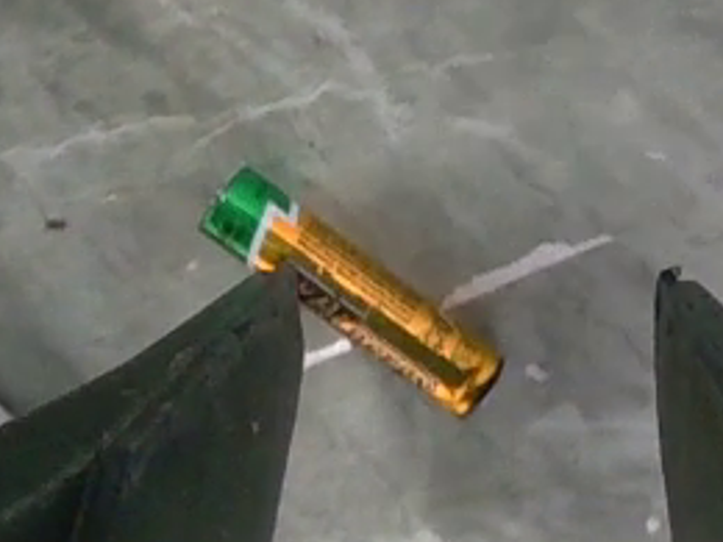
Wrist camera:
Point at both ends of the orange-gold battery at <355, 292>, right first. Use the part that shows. <487, 392> and <221, 190>
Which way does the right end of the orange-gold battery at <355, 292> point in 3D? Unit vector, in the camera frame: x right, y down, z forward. x=0.79, y=0.61, z=0.08
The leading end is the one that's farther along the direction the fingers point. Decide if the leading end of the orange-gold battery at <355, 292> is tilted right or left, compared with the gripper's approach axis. left
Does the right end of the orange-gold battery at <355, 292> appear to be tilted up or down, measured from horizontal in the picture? down
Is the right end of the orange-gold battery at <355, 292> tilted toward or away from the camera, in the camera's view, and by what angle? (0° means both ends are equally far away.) away from the camera by 5 degrees
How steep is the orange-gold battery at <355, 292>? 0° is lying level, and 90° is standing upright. 1 degree
